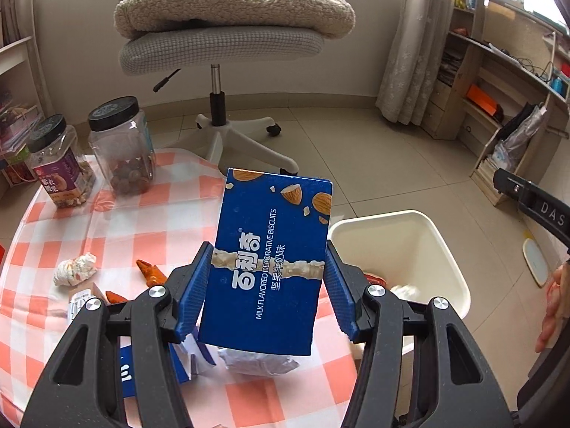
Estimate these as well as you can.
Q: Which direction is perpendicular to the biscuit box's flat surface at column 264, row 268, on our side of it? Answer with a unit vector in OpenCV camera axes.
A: x=0.11, y=-0.18, z=-0.98
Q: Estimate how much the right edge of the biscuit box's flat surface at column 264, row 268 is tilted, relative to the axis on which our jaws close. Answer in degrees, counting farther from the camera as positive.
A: 1
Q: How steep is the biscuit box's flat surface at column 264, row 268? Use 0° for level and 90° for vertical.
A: 30°
